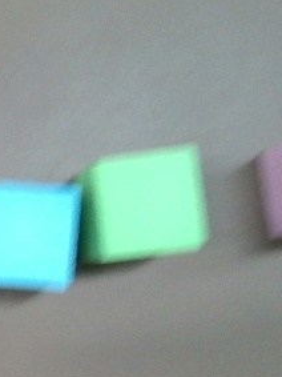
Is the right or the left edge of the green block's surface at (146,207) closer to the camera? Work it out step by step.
Normal (right, down, forward): [0.36, -0.16, -0.92]
Result: the left edge

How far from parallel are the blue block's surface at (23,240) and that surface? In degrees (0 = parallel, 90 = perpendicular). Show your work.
Normal (right, down, forward): [0.34, -0.16, -0.93]
Other normal: [0.36, -0.16, -0.92]
Result: 1°

